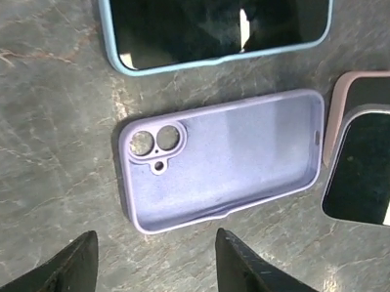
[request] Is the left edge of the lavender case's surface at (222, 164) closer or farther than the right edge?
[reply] closer
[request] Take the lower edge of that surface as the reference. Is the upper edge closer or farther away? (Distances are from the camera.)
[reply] closer
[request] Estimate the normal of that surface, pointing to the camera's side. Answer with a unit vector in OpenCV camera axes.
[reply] [0.44, 0.21, -0.87]
